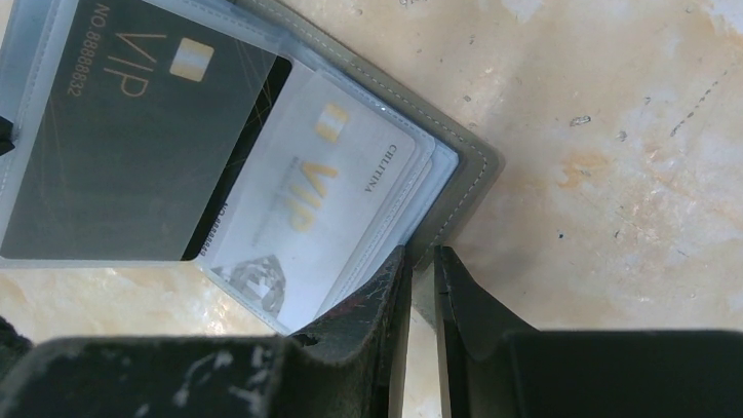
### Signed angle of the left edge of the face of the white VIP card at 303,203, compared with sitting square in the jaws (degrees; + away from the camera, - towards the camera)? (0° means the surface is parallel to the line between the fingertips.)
13

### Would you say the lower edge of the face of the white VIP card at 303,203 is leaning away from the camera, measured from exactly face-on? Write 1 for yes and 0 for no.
1

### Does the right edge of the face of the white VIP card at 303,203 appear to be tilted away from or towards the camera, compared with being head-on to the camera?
towards the camera

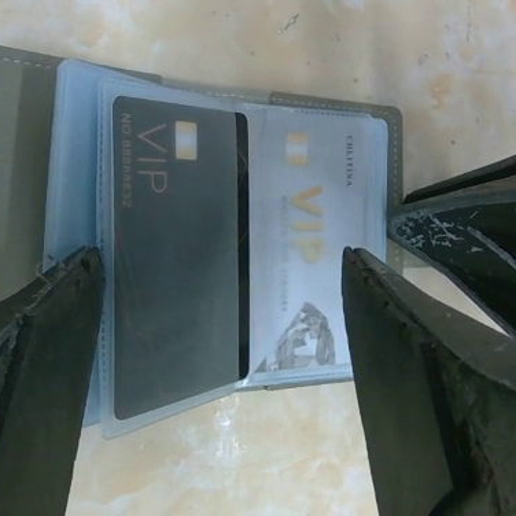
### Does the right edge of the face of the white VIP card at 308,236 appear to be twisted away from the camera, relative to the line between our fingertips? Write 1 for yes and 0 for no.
1

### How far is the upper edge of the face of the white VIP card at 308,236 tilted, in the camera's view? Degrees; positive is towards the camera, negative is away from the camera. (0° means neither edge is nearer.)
4

